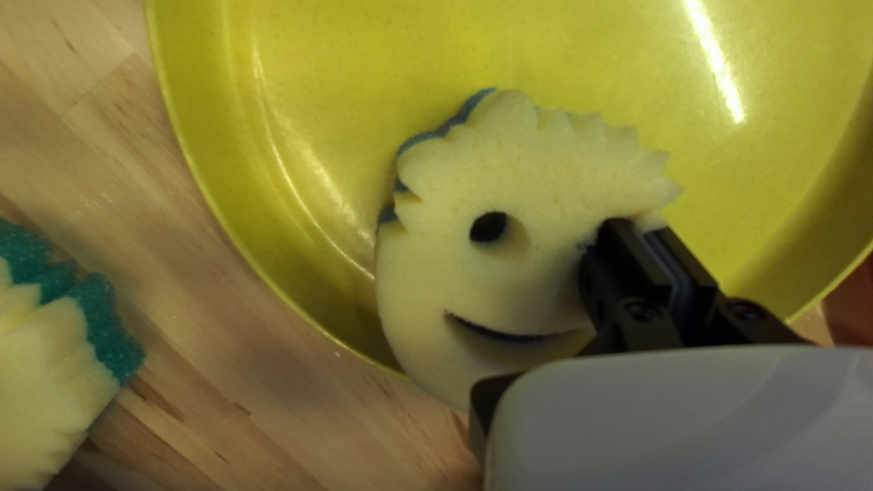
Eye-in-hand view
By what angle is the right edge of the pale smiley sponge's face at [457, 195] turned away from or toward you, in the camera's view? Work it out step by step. Normal (right, down, forward): (0.00, 0.37, -0.93)
Result: Away by 3°
